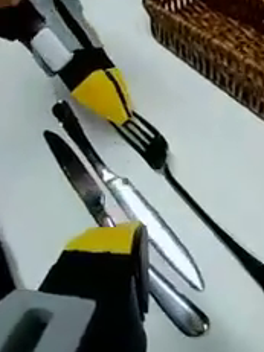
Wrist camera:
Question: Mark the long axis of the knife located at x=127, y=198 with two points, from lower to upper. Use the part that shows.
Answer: x=209, y=284 and x=56, y=102

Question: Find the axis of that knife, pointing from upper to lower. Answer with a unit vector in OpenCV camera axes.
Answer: [0.55, 0.62, -0.56]

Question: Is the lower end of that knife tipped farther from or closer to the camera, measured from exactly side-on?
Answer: closer

